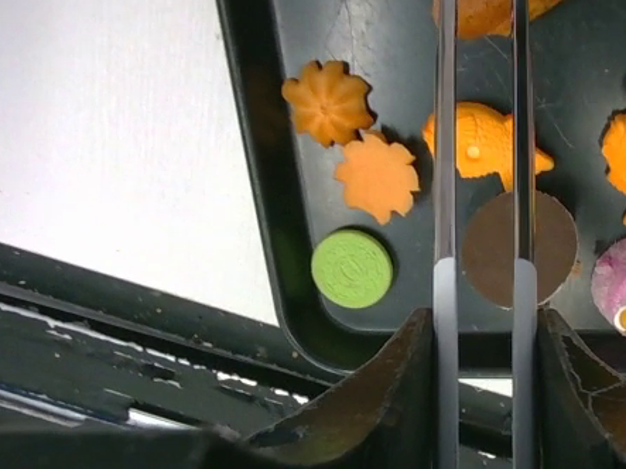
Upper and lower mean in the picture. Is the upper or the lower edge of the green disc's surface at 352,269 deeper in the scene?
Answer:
The lower edge.
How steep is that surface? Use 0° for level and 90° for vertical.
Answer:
1°.
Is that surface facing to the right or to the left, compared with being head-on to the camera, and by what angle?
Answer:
19° to the left.
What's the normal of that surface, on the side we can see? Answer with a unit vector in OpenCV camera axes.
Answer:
(-0.36, 0.30, -0.88)
